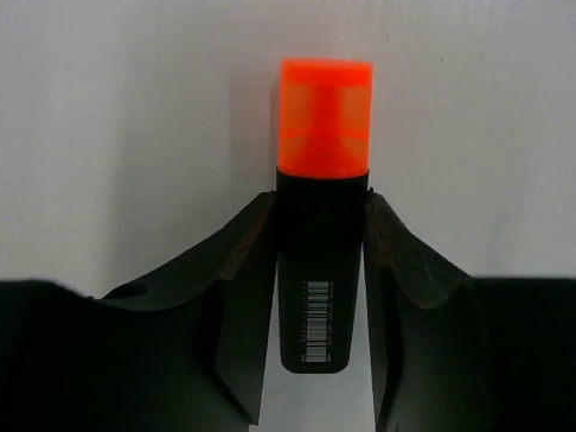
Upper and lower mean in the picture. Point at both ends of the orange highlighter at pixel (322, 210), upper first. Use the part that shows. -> (328, 59) and (315, 373)
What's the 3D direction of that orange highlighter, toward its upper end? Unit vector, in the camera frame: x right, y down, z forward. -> x=0.01, y=-0.92, z=-0.40
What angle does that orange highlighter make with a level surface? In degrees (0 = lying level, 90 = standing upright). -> 0°.
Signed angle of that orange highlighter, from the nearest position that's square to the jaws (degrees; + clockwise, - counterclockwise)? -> 4
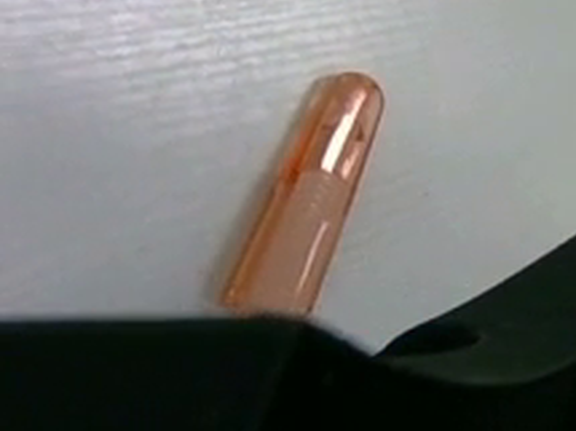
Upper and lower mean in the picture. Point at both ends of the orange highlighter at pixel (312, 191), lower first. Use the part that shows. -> (260, 316) and (360, 74)
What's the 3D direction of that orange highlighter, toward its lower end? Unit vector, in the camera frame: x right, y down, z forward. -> x=-0.32, y=0.93, z=-0.19
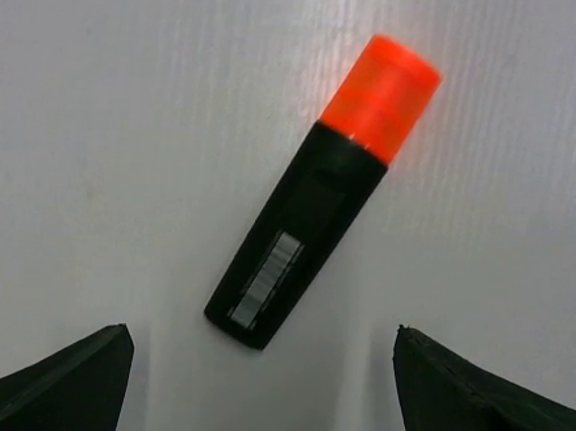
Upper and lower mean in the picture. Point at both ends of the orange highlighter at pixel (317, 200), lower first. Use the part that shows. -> (229, 335) and (412, 51)
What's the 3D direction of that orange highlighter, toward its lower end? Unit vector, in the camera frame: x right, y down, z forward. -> x=-0.54, y=0.84, z=0.03
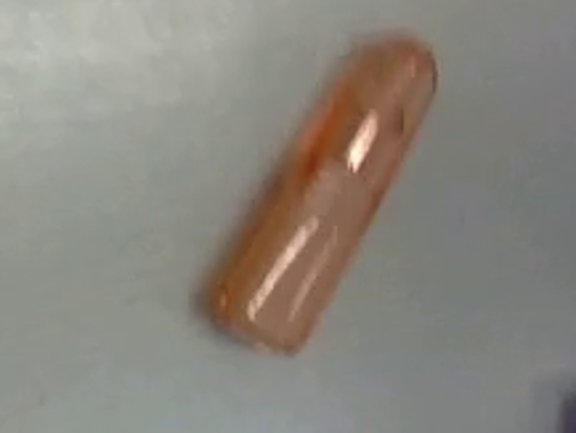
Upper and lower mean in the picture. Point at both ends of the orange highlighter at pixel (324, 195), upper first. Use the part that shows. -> (409, 37) and (245, 339)
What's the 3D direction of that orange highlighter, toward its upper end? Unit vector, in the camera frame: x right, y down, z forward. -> x=0.44, y=-0.87, z=0.22
